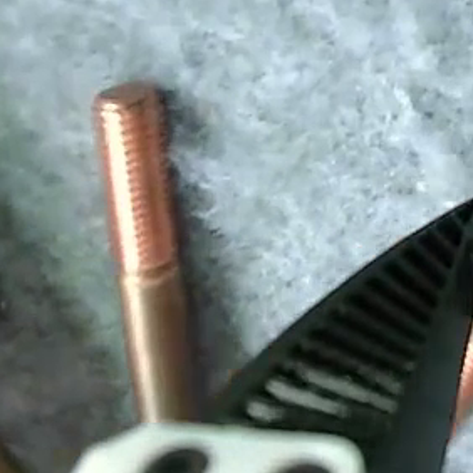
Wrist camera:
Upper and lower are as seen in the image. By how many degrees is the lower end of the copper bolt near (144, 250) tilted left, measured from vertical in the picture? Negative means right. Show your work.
Ends: lower (168, 425); upper (122, 83)
Result: -8
